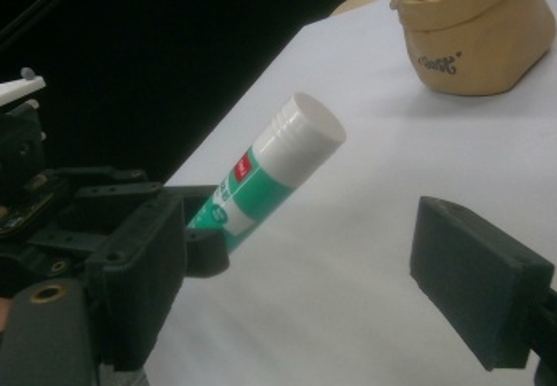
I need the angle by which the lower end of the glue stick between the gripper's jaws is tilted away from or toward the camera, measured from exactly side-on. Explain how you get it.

Ends: lower (207, 242); upper (326, 108)
Axis, upper to lower (right, down, forward): x=-0.62, y=0.66, z=0.43
Result: Away by 27°

